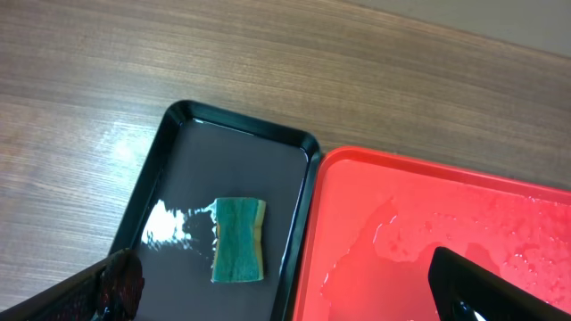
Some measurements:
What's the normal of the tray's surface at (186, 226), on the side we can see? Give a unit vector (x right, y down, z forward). [0.09, -0.27, -0.96]
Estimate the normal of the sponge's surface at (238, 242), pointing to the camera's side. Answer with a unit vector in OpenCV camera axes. [0.08, -0.29, -0.96]
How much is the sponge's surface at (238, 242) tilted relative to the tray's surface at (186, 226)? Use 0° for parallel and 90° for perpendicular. 1°
